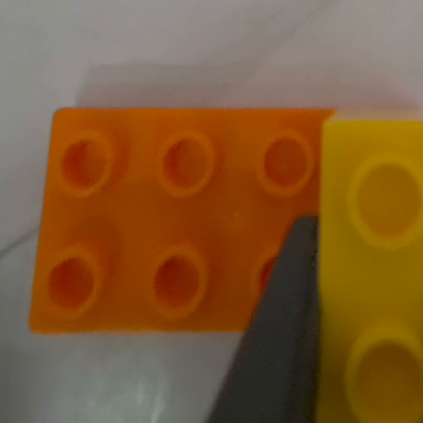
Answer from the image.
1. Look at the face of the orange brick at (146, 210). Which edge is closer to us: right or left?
right
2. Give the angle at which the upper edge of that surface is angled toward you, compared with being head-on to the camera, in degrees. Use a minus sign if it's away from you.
5
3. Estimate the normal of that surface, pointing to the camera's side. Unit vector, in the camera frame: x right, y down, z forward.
[-0.20, 0.09, -0.98]
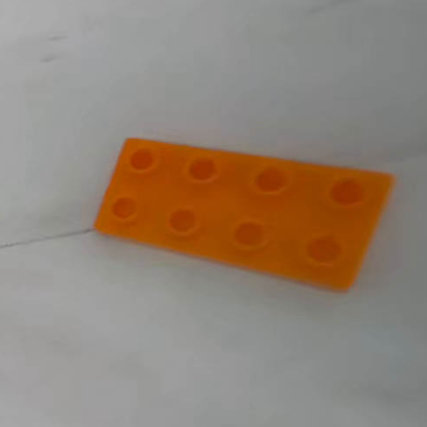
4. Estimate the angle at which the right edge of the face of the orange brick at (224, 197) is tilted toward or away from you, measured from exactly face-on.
toward by 2°
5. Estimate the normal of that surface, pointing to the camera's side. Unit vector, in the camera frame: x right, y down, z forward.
[-0.04, -0.20, -0.98]
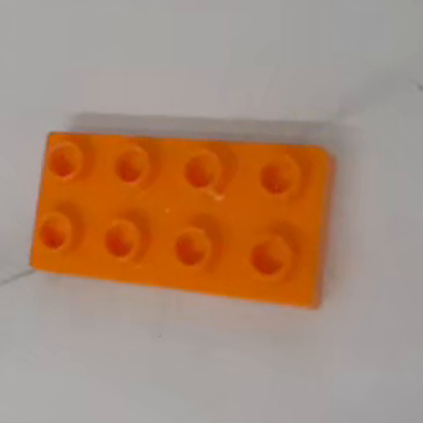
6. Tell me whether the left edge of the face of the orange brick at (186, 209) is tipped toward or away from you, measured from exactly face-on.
away
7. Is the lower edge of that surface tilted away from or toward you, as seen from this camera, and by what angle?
toward by 11°
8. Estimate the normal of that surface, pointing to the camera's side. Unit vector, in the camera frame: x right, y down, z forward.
[-0.25, -0.18, -0.95]
